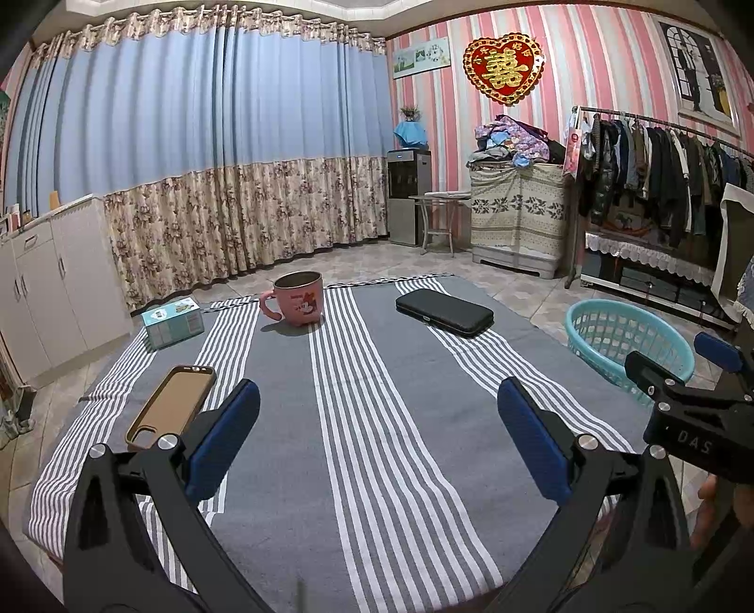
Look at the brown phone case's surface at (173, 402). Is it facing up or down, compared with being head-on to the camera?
Up
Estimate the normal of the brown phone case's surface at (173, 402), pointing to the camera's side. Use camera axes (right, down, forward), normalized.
(-0.03, -0.90, -0.43)
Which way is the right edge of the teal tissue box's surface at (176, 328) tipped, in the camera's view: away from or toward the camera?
Away
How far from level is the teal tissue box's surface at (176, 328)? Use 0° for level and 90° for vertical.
88°
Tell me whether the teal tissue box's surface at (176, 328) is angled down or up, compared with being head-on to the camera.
Down
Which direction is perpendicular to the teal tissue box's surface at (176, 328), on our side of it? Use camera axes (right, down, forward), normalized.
(0.76, 0.19, -0.62)
